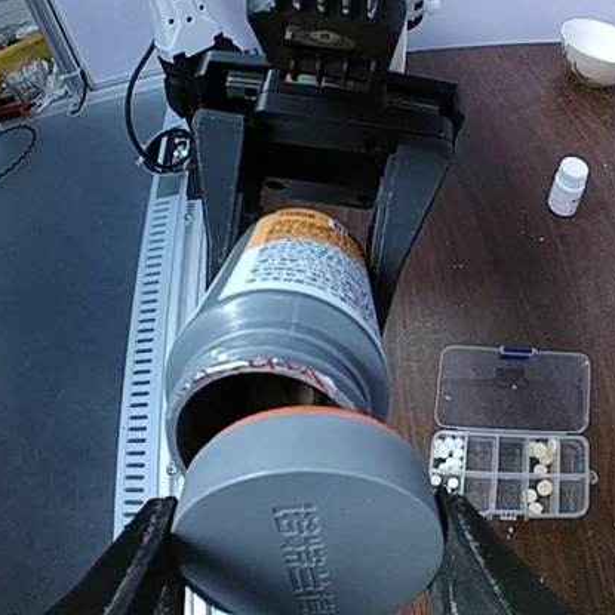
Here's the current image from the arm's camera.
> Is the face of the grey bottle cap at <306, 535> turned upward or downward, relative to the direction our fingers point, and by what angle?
upward by 10 degrees
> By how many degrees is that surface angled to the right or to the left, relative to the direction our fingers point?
0 degrees
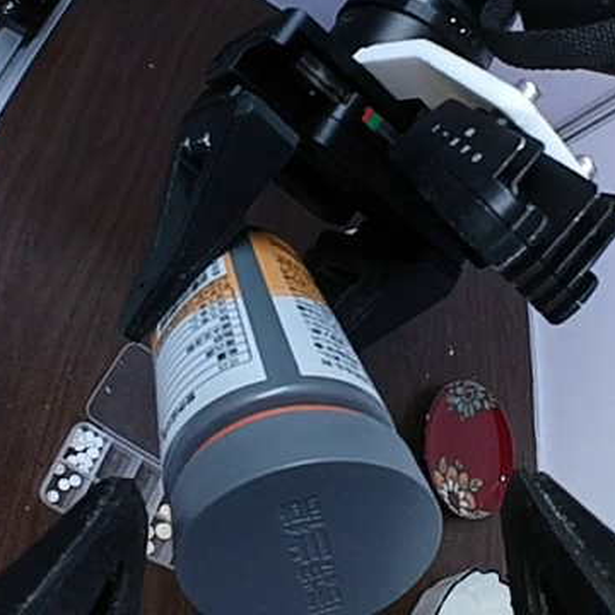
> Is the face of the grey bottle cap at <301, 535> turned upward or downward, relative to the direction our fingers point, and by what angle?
upward by 13 degrees
